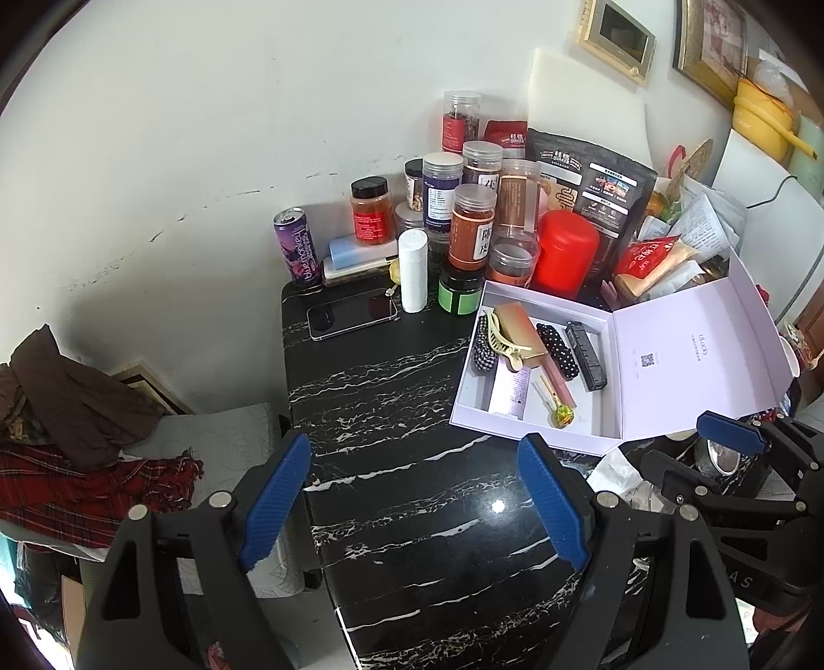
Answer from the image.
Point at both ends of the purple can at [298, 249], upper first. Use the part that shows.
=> [287, 209] and [310, 289]
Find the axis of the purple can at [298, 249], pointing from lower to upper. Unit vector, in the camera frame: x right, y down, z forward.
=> (-0.02, -0.65, -0.76)
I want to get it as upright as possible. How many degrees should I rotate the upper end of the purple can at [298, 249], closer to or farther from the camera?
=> Turn it closer to the camera by 3°
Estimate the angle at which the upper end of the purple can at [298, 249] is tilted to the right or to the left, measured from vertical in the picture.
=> To the left by 16°
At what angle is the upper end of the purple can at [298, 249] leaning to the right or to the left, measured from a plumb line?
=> To the right by 1°
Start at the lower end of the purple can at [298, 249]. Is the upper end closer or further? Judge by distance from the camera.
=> Closer
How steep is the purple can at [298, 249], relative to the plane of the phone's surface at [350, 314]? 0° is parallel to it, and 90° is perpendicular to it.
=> 87°
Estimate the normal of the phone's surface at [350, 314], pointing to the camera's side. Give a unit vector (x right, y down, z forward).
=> (-0.01, -0.61, -0.79)
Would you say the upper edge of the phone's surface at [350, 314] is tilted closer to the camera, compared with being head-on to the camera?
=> Nope
